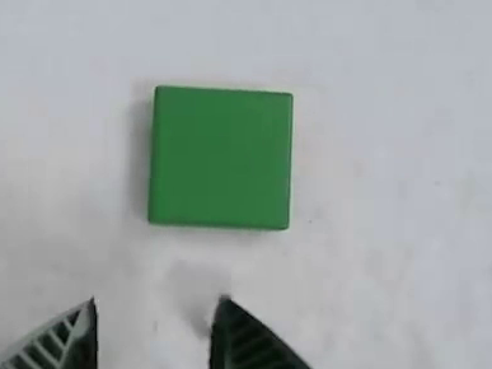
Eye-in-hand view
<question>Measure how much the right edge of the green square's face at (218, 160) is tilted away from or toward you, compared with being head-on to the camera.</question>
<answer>8 degrees away.</answer>
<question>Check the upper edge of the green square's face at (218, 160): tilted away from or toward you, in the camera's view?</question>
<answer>Away.</answer>
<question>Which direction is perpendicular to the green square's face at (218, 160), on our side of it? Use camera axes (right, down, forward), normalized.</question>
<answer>[0.18, -0.14, -0.97]</answer>
